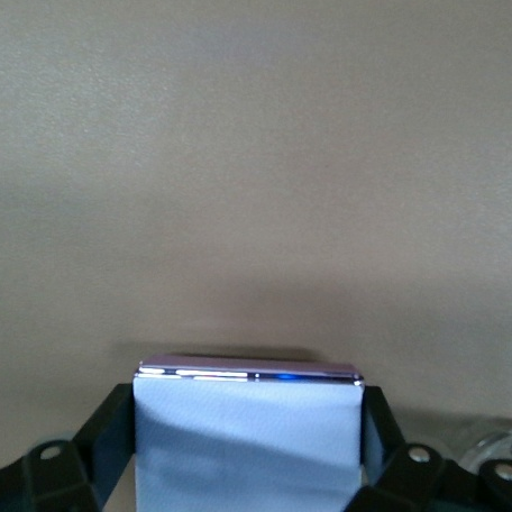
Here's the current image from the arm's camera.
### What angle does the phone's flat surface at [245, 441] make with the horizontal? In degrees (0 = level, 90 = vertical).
2 deg

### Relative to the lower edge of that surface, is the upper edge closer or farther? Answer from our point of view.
closer

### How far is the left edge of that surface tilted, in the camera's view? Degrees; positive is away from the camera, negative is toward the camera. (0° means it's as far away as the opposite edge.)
7

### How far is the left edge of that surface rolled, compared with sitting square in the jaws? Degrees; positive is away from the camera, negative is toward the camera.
3

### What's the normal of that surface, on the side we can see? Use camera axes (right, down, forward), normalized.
[-0.10, 0.10, -0.99]

